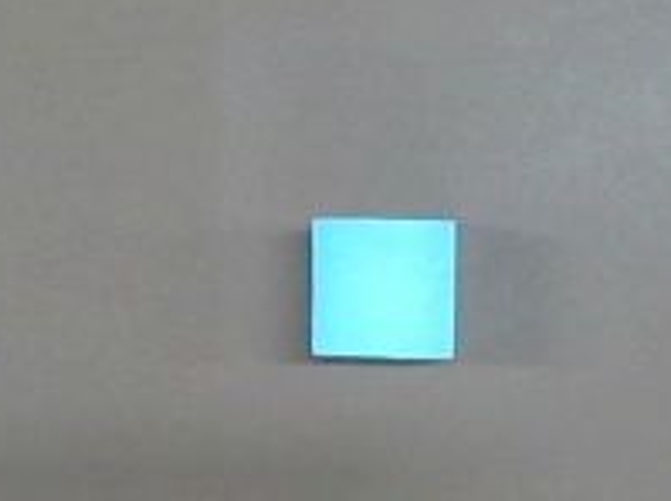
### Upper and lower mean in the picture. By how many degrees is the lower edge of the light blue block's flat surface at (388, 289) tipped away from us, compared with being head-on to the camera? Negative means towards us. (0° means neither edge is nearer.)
0

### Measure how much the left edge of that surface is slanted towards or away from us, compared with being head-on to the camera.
Away from us by 4 degrees

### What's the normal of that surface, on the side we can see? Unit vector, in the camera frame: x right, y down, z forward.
(-0.10, -0.02, -0.99)

